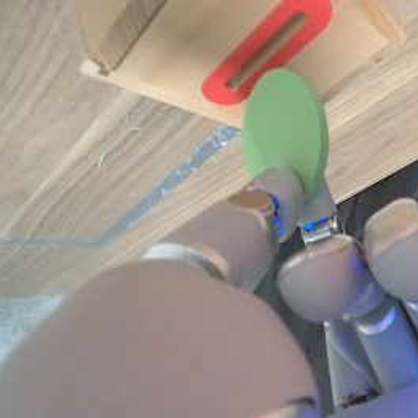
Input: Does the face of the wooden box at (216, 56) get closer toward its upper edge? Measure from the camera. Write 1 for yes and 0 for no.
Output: 1
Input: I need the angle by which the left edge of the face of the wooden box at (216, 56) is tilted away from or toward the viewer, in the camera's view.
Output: 7° toward the viewer.
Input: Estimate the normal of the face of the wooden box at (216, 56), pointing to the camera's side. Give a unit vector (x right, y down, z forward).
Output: [0.12, 0.95, -0.30]
